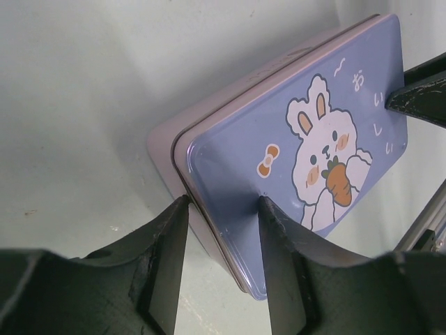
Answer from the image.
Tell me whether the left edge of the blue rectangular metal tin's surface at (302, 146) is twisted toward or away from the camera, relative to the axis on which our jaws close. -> toward the camera
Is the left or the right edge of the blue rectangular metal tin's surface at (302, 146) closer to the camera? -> the left edge
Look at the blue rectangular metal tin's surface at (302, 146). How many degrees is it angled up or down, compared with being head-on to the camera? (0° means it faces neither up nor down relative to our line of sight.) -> 10° down
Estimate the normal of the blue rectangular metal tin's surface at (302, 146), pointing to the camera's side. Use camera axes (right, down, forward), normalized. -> x=0.55, y=0.17, z=-0.82
